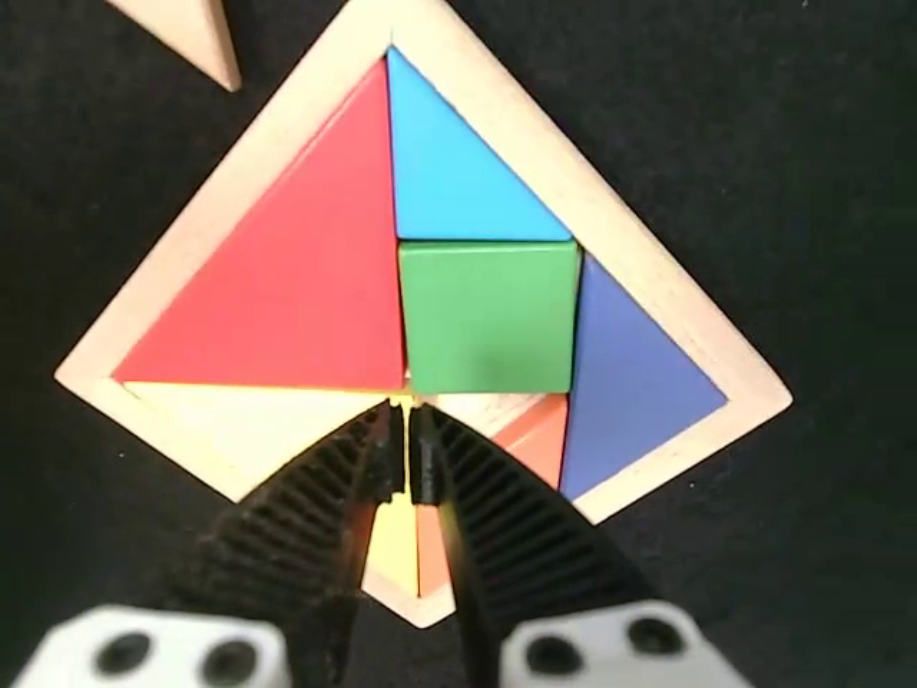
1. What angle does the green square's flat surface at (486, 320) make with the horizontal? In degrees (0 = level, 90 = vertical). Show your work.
Normal (right, down, forward): (-0.02, 0.49, -0.87)
Up: (-0.02, 0.50, -0.87)
Result: 1°.
